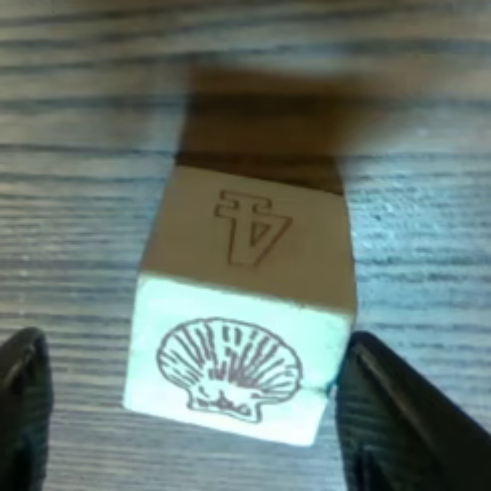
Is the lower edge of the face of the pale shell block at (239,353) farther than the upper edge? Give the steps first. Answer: Normal (right, down, forward): x=-0.11, y=0.52, z=-0.85
Result: yes
